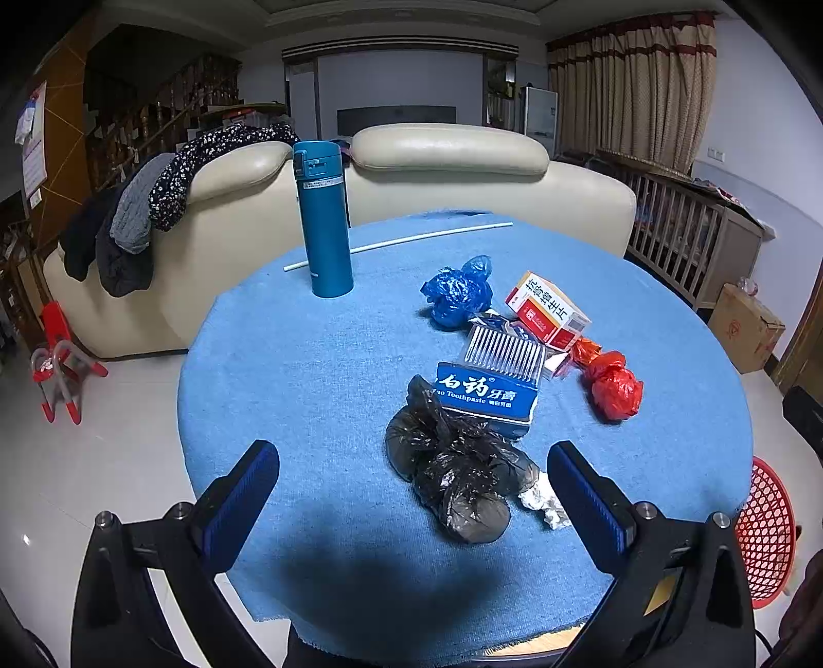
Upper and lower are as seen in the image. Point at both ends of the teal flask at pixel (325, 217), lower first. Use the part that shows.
(337, 297) and (317, 138)
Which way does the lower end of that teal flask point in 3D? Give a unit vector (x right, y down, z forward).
[0.01, 0.79, 0.61]
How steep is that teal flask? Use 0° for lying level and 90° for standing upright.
88 degrees
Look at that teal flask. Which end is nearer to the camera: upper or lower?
Upper
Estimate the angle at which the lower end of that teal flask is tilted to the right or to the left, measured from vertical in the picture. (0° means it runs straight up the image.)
7 degrees right
